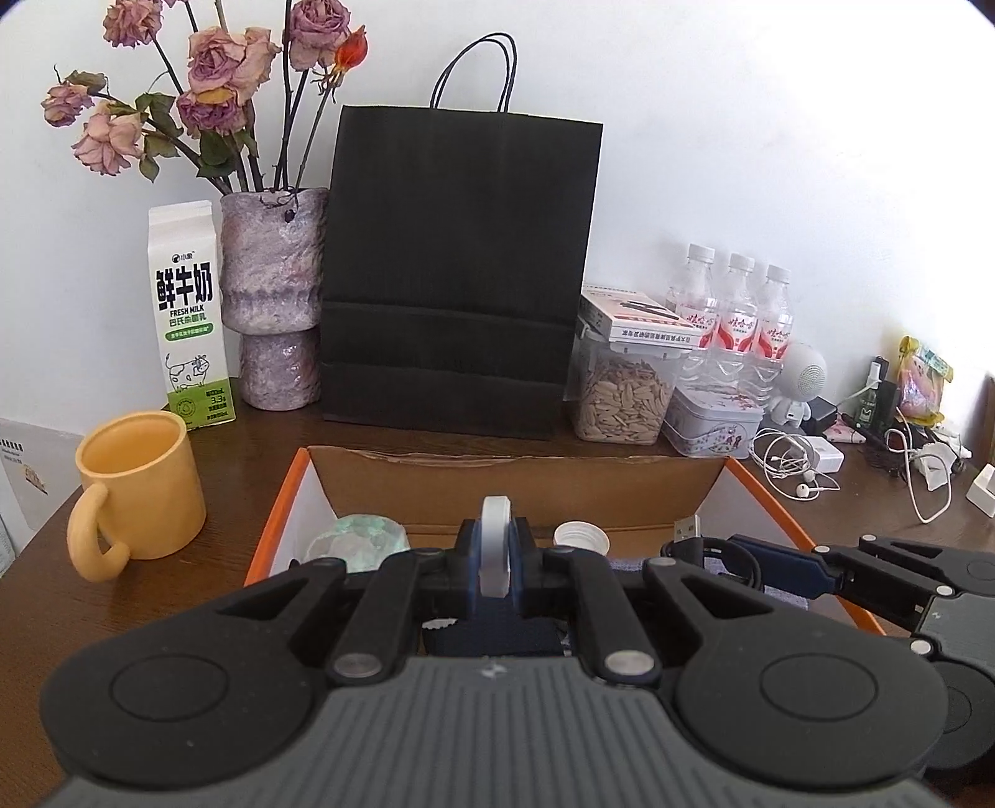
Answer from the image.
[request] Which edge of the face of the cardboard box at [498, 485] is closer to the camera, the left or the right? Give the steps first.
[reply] Normal (right, down, forward): x=0.13, y=0.42, z=-0.90
Result: the left edge
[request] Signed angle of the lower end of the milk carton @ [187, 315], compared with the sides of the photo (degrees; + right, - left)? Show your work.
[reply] Ends: lower [208, 426]; upper [177, 203]
Result: 8
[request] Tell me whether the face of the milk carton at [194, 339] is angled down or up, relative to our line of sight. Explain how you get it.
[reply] Normal (right, down, forward): x=0.64, y=0.37, z=-0.68
Result: down
